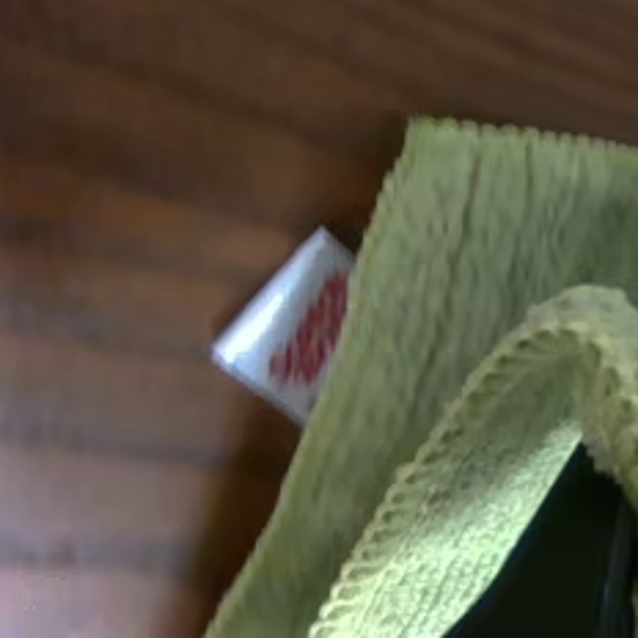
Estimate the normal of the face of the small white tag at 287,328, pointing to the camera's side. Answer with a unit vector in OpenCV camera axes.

[0.30, 0.33, -0.90]

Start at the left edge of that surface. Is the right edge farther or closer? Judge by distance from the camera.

farther

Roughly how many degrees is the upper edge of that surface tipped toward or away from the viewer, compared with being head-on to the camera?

21° toward the viewer

